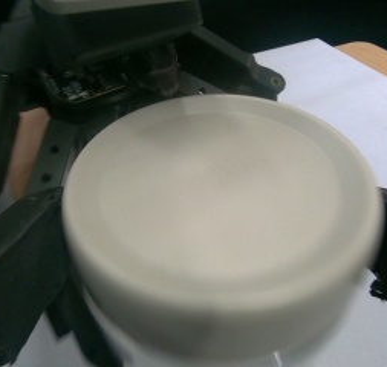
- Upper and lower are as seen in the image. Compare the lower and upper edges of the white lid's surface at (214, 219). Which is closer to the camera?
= the lower edge
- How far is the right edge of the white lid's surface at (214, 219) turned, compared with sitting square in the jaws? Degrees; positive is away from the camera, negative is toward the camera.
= -3
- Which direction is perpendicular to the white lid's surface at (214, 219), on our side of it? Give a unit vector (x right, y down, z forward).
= x=-0.03, y=-0.69, z=-0.73
